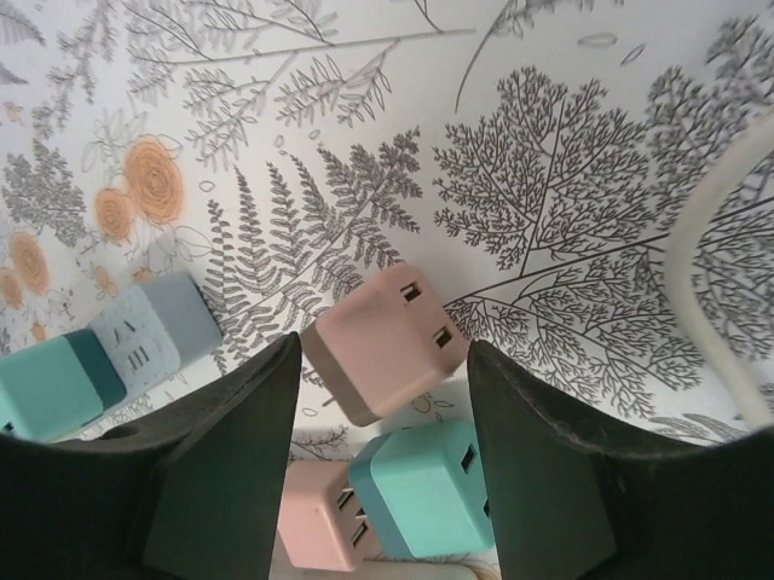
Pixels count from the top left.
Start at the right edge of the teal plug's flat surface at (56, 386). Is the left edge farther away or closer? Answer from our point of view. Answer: Closer
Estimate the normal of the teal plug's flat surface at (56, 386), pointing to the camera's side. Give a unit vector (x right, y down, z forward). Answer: x=0.74, y=-0.36, z=-0.57
